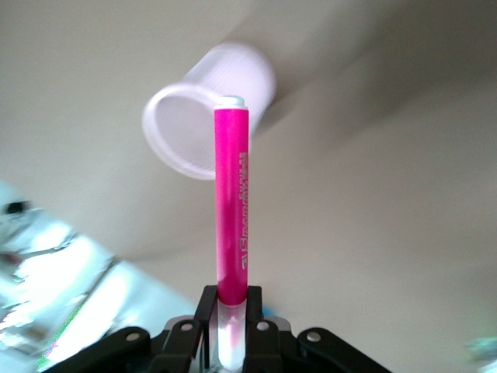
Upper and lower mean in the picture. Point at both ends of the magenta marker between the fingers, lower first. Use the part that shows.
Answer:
[230, 370] and [232, 96]
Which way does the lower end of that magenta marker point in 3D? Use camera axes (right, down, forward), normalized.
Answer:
x=-0.02, y=0.97, z=0.24
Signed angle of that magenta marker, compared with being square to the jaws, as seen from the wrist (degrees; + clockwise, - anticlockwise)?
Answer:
2
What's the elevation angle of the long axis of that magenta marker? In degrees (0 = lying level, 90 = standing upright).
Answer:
32 deg.
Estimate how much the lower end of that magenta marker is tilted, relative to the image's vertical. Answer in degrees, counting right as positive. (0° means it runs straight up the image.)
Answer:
0
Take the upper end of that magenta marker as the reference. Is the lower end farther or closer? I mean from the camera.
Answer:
Farther.
